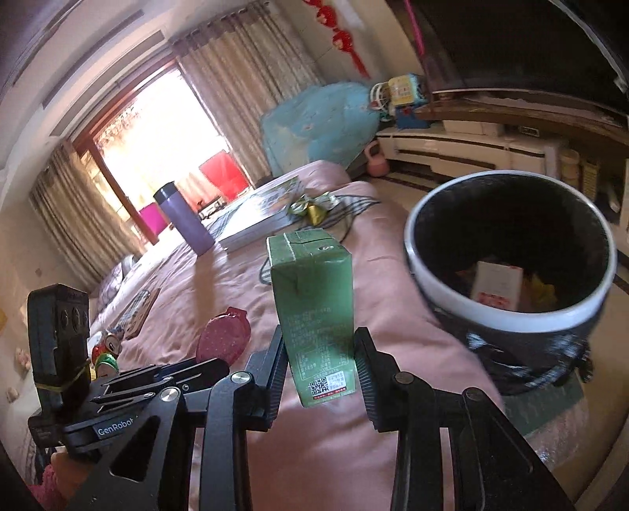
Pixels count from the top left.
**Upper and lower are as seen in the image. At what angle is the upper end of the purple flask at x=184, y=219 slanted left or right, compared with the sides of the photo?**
Left by 36°.

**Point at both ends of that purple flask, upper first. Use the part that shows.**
x=162, y=187 and x=207, y=250

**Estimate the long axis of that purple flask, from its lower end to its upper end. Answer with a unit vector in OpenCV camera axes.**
x=-0.44, y=-0.75, z=-0.49

